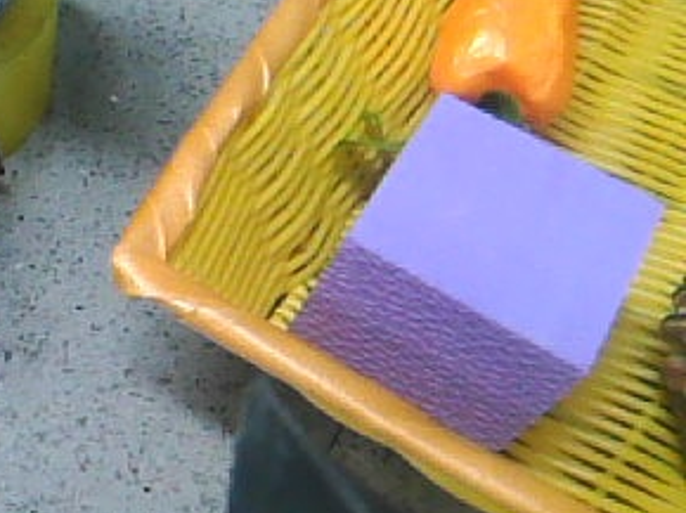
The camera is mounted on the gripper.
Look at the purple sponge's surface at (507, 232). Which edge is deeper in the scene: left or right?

Right

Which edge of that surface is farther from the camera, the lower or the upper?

Upper

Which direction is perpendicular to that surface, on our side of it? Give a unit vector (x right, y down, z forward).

(0.32, -0.53, -0.79)

